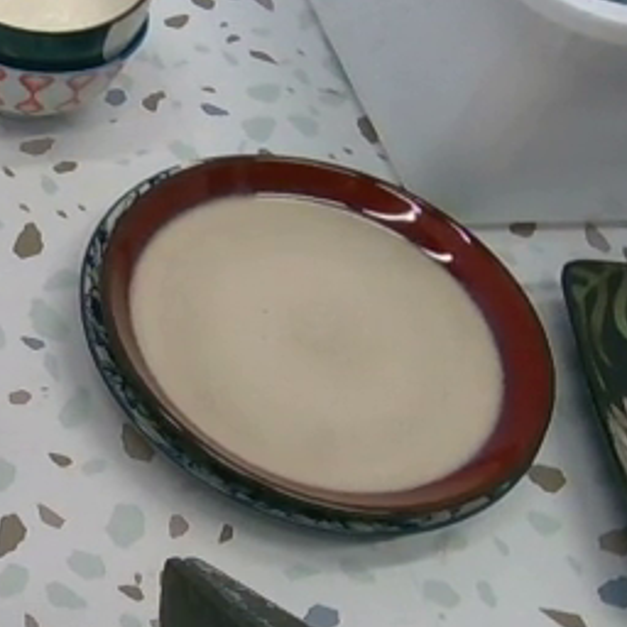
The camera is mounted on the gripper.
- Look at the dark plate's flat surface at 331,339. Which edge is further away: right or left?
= the right edge
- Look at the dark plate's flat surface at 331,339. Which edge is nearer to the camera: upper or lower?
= the lower edge
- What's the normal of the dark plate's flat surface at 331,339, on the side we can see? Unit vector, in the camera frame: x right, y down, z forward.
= [0.36, -0.62, -0.70]
